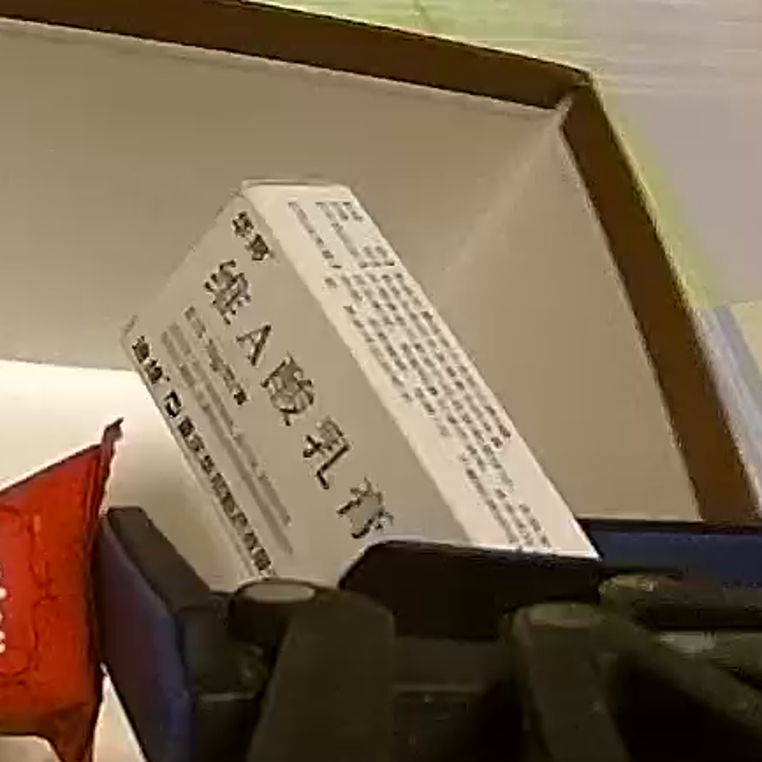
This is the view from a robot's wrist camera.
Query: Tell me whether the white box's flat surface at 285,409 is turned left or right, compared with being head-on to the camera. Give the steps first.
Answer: Normal (right, down, forward): (-0.62, 0.10, -0.77)
Result: Left
